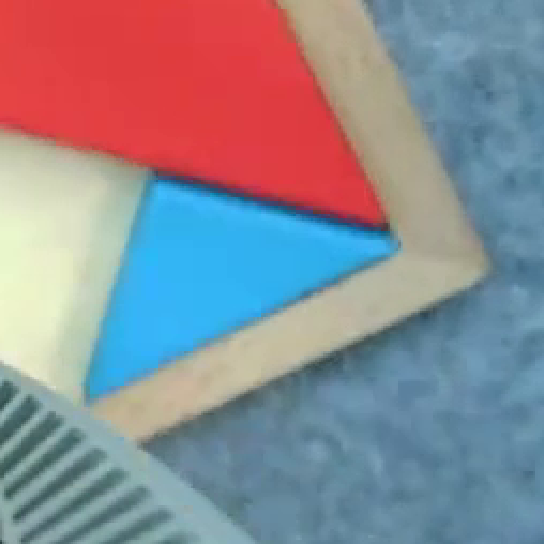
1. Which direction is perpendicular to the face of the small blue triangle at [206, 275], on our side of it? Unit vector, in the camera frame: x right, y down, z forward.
x=0.21, y=0.32, z=-0.92
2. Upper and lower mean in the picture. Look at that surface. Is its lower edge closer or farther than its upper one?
farther
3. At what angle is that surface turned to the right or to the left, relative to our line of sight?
to the right by 9°
